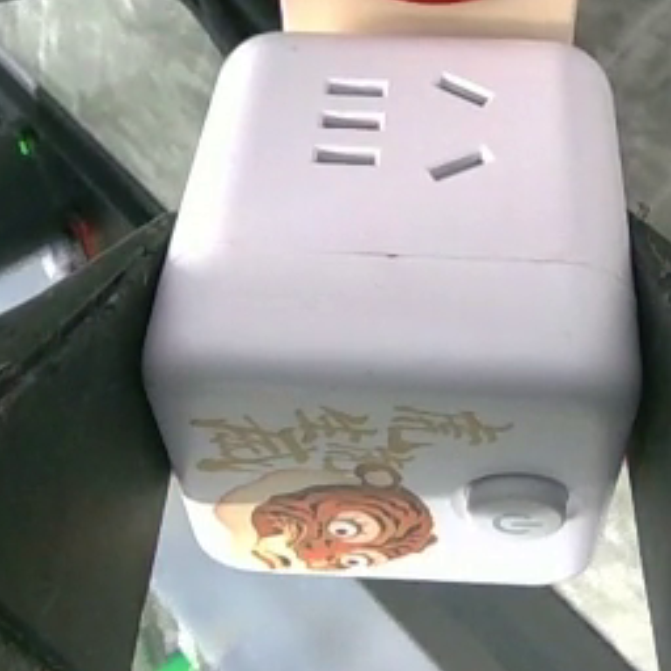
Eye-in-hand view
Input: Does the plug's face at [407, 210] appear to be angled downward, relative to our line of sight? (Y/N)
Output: N
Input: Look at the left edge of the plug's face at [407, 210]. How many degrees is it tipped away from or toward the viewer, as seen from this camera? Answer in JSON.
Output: {"direction": "away", "degrees": 1}
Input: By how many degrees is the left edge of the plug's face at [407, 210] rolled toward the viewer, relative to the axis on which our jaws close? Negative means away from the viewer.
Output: 1
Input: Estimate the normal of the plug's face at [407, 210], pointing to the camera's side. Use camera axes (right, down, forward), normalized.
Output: x=-0.06, y=-0.53, z=-0.85
